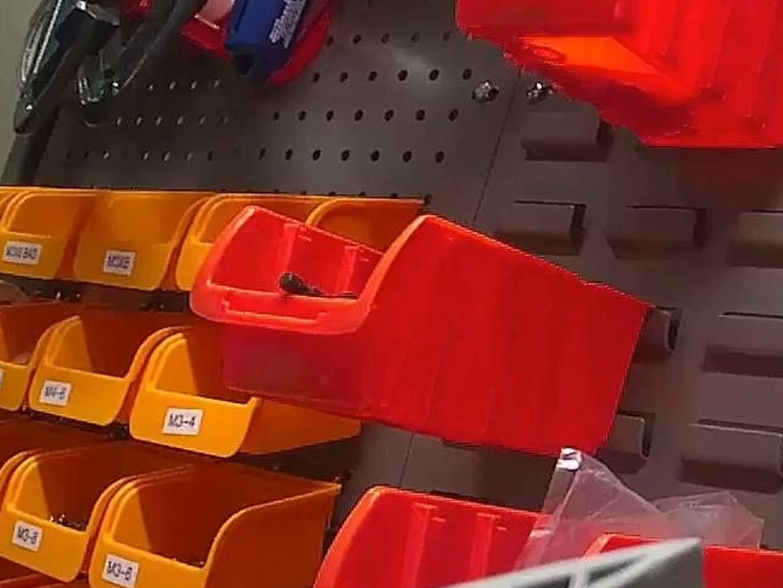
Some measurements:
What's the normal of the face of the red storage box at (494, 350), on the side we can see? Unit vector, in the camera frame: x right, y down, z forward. [0.63, 0.26, -0.74]
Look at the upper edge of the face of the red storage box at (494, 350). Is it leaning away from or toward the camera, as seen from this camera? toward
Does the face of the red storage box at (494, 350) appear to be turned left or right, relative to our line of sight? right
